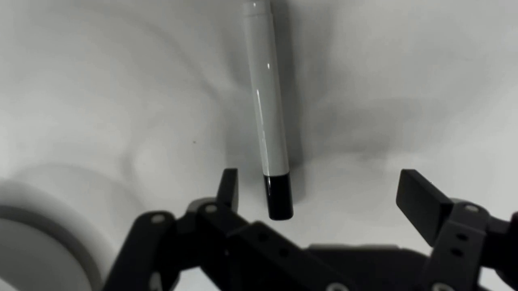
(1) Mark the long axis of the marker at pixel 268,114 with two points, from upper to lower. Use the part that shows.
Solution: 253,0 and 282,220
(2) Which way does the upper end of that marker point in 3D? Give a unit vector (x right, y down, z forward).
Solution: (-0.13, -0.96, -0.23)
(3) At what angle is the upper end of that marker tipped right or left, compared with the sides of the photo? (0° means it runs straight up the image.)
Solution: 7° left.
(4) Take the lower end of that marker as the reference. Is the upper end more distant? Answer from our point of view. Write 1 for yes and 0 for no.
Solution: 0
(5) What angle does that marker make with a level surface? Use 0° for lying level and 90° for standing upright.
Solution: 8°.
